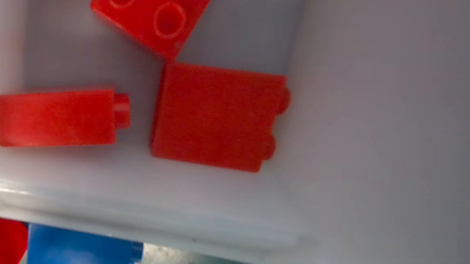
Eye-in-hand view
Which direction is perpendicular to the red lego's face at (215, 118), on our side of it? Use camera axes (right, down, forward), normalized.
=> [0.36, 0.17, -0.92]
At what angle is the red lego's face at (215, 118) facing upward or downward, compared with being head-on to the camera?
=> down by 8 degrees
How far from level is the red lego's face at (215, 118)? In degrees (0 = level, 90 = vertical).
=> 2 degrees
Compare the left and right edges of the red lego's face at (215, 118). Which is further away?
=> right
